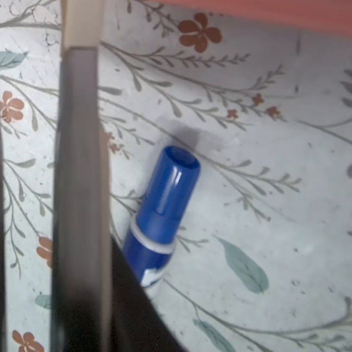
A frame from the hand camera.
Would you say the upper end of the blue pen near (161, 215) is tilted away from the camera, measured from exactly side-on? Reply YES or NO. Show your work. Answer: Ends: upper (183, 148); lower (136, 288)
Axis, lower to upper (right, down, forward): [0.34, -0.83, -0.43]
Result: NO
